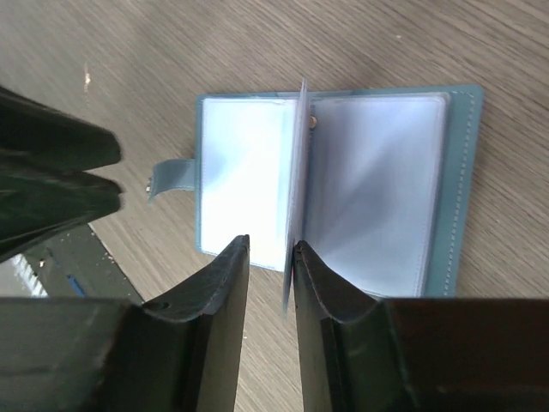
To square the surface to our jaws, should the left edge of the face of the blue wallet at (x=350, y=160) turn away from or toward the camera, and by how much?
Turn it toward the camera by 26 deg
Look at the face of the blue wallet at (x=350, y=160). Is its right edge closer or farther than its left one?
Closer
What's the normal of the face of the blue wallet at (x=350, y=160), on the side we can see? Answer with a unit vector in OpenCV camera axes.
(-0.44, 0.13, -0.89)
